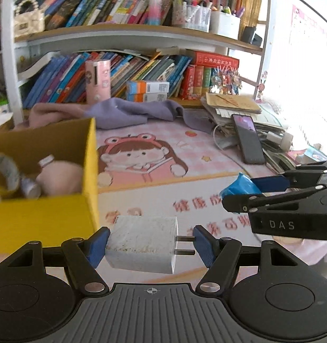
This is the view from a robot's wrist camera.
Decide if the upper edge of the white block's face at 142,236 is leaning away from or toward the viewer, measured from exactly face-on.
Away.
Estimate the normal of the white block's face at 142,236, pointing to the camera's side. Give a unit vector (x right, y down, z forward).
[-0.06, -0.79, -0.61]
